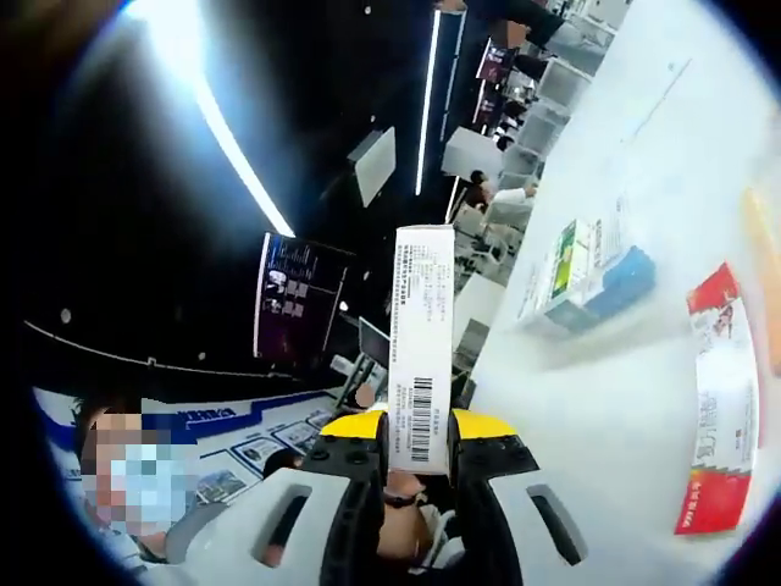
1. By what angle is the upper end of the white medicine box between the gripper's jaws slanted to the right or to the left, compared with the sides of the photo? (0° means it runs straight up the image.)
2° right.
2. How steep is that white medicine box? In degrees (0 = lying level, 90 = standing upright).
24°.
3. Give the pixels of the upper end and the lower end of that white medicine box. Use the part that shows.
[426, 224] and [418, 475]
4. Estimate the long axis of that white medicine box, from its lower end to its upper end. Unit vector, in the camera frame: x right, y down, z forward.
x=0.06, y=-0.97, z=0.24
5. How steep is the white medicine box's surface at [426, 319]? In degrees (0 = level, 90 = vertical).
85°.
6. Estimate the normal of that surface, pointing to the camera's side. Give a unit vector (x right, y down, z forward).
x=-0.19, y=-0.23, z=-0.96
